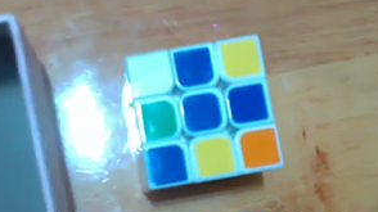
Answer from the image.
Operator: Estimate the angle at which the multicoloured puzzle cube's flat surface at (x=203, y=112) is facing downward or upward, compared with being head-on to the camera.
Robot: 10° upward
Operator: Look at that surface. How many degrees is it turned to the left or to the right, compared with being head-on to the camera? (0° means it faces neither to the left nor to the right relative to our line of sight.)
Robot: 9° to the right
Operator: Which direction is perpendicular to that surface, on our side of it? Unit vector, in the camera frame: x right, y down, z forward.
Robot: (0.12, -0.18, -0.98)
